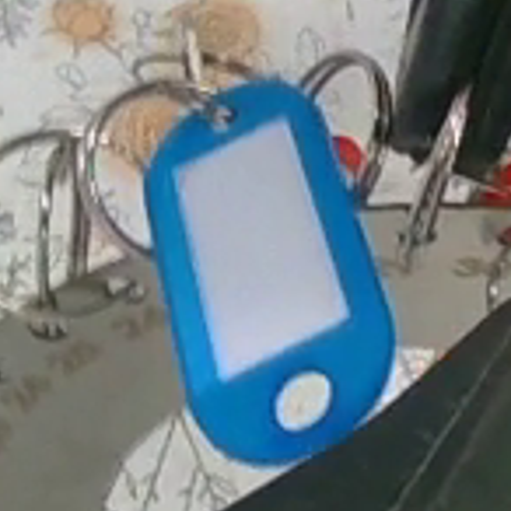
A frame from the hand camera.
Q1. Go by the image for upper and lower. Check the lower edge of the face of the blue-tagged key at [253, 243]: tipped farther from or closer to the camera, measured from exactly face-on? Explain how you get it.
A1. Normal (right, down, forward): x=-0.42, y=-0.52, z=-0.74
Result: Closer to the camera.

